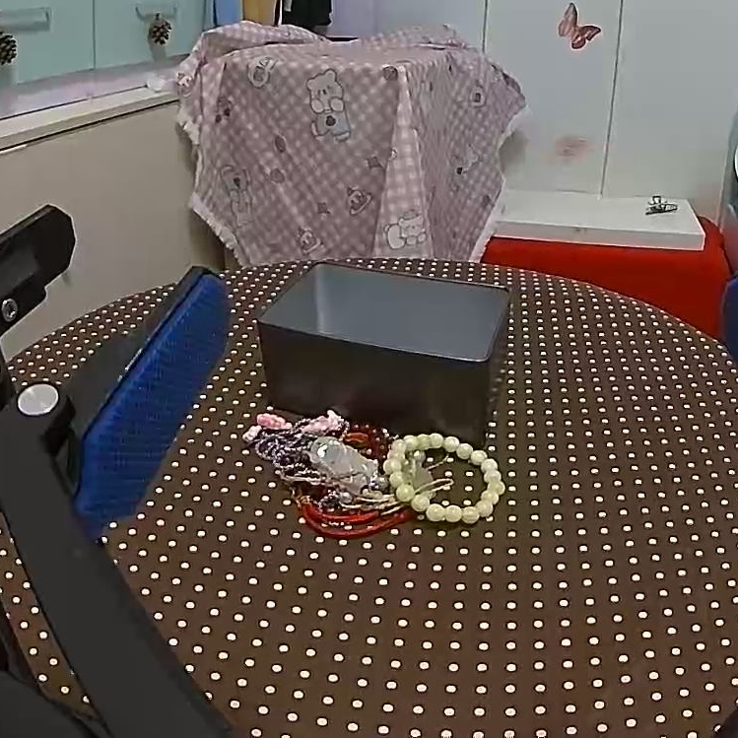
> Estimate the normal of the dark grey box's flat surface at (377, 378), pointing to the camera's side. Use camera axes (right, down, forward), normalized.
(-0.34, 0.53, -0.77)
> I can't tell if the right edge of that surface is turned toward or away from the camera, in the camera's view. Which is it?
Toward
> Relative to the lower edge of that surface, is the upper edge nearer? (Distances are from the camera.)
Yes
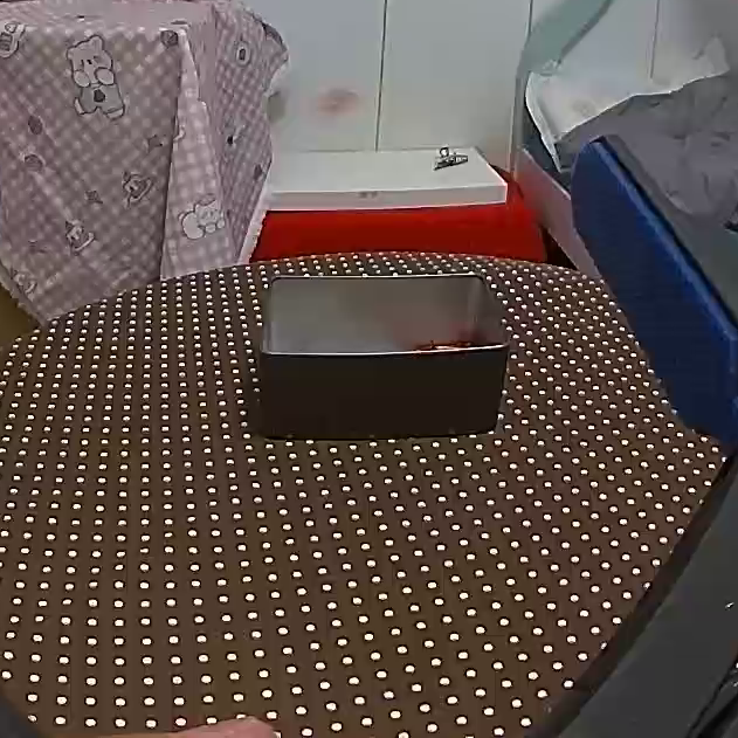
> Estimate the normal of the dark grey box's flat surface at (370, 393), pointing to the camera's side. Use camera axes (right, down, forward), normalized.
(0.08, 0.58, -0.81)
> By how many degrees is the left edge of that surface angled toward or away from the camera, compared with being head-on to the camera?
6 degrees toward
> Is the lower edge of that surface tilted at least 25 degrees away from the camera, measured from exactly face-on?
Yes
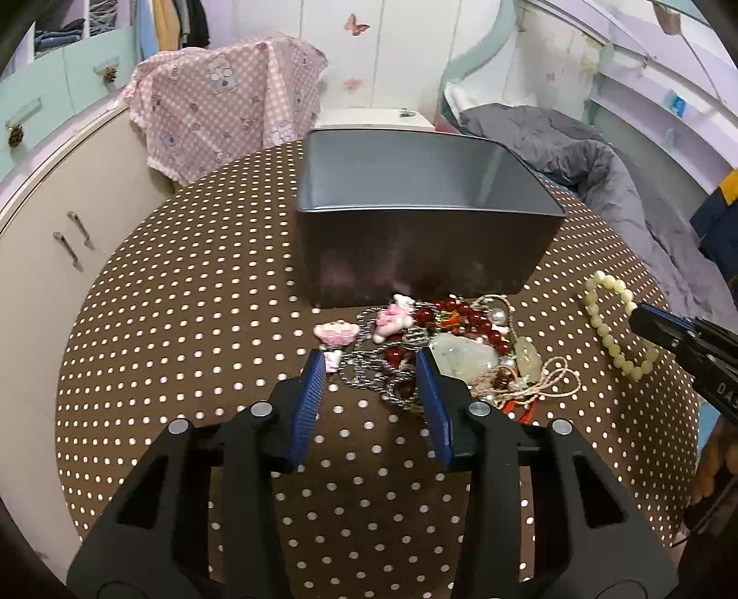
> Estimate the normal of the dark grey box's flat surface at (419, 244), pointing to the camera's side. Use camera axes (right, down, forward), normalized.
(0.12, 0.79, -0.60)
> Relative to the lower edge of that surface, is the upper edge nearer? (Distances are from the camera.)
Yes
